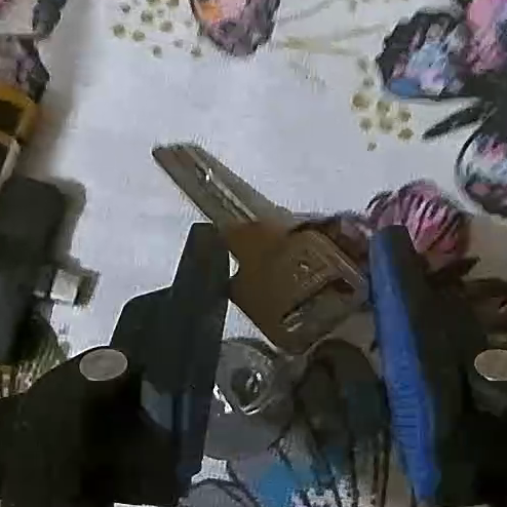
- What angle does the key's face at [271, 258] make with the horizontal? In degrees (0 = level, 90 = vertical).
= 3°
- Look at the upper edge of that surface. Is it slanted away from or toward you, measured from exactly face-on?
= Away
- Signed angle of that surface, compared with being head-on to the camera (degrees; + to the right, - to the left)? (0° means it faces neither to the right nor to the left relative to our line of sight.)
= -2
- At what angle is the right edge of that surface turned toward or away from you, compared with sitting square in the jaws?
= 0°
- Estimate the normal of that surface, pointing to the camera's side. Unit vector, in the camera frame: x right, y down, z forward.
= (-0.05, -0.32, -0.94)
